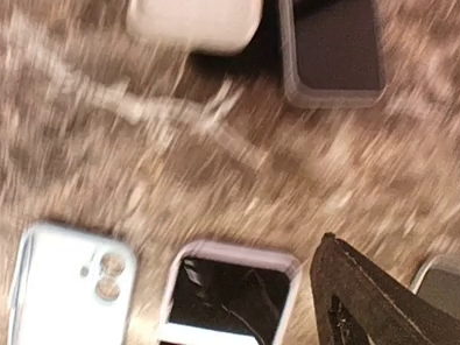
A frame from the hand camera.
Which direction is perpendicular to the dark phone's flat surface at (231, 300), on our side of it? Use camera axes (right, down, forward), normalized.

[0.06, 0.05, -1.00]

